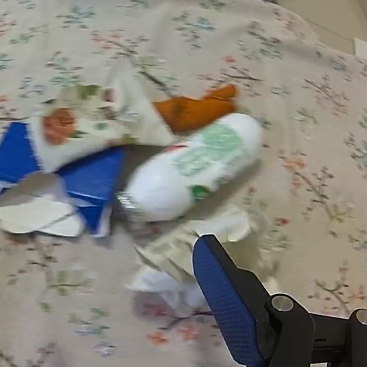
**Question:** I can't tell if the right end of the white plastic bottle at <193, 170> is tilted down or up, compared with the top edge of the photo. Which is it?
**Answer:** Up.

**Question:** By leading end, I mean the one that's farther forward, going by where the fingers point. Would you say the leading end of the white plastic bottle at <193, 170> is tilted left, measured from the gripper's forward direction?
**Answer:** Nope.

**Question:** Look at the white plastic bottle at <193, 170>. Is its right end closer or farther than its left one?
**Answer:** Farther.

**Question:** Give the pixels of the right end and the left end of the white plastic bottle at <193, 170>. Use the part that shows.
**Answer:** <259, 124> and <125, 213>

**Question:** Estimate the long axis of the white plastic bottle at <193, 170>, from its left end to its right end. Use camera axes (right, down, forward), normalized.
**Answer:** (0.76, -0.49, 0.42)

